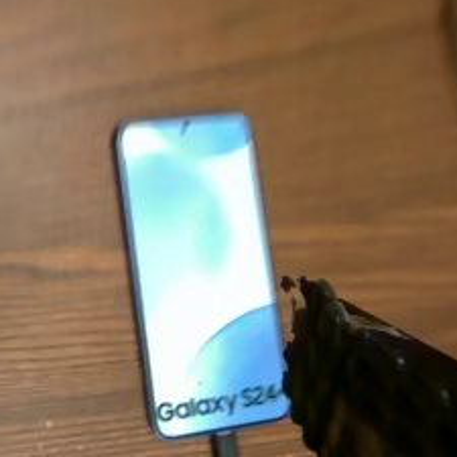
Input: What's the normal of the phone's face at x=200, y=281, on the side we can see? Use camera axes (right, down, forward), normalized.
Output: (0.46, 0.04, -0.89)
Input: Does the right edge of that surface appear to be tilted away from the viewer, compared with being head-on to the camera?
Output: Yes
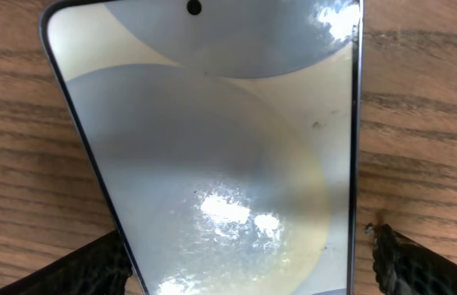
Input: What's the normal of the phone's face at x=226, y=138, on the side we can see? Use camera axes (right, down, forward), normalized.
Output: (-0.06, 0.36, -0.93)
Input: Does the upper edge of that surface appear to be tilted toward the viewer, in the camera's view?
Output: Yes
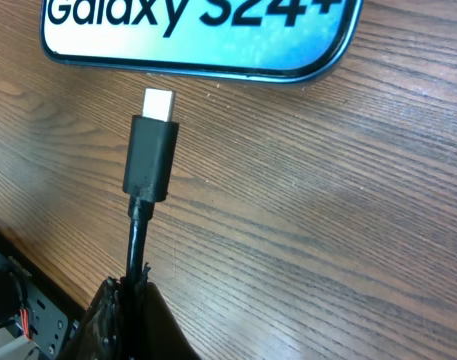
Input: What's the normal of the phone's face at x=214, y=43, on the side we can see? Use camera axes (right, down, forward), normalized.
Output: (-0.27, 0.10, -0.96)
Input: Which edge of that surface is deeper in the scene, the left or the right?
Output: The left edge
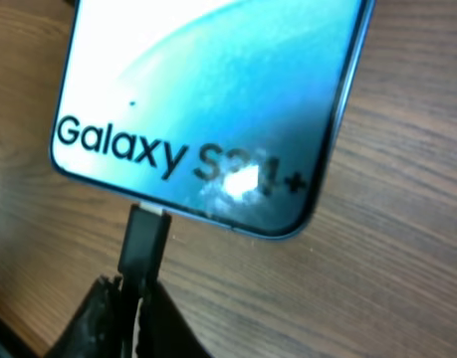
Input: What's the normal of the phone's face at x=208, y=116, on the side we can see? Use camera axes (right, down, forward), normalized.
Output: (-0.17, 0.00, -0.99)
